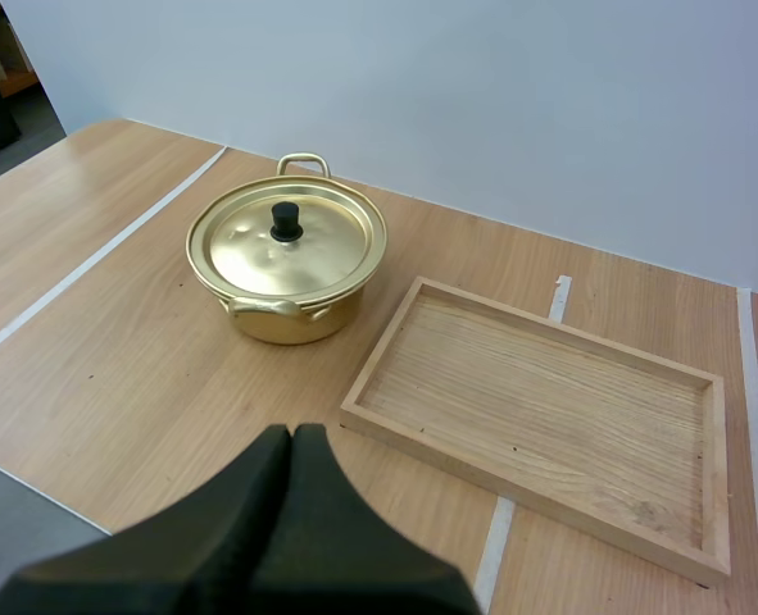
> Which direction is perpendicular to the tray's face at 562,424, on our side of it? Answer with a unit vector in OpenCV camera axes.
(0.05, -0.67, -0.74)
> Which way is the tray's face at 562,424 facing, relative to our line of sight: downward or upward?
Upward
